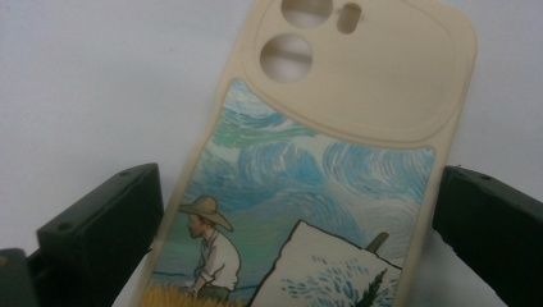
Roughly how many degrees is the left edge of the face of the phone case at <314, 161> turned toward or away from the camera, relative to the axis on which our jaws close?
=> 2° away
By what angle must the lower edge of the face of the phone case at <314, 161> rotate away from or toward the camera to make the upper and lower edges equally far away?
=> Turn it 7° away from the camera
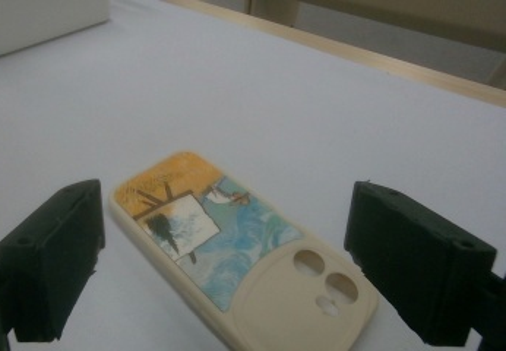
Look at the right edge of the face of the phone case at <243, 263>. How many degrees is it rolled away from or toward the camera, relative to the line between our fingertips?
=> 0°
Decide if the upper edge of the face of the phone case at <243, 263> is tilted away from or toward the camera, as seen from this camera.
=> Away
